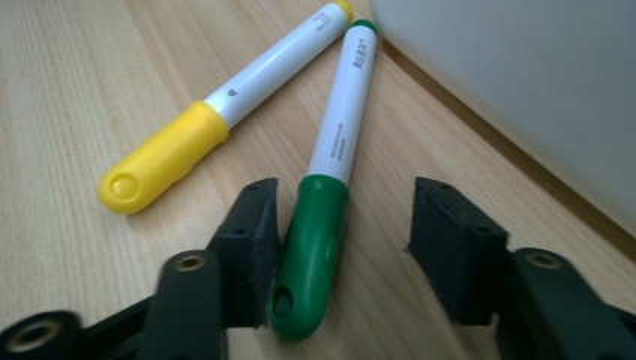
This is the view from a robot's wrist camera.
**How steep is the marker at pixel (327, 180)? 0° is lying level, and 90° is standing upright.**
0°

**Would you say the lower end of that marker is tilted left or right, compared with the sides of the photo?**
Left

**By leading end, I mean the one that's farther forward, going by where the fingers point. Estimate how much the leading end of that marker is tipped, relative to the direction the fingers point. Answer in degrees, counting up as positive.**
42

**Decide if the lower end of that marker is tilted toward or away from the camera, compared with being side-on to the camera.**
Toward

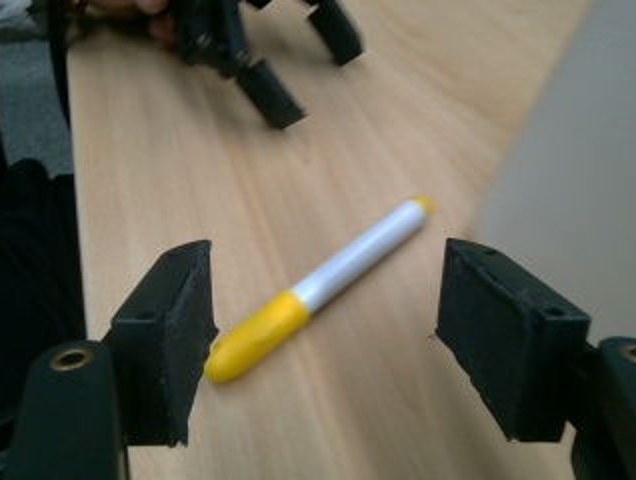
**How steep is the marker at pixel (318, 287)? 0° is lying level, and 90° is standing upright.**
0°

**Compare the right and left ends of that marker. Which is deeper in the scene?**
Right

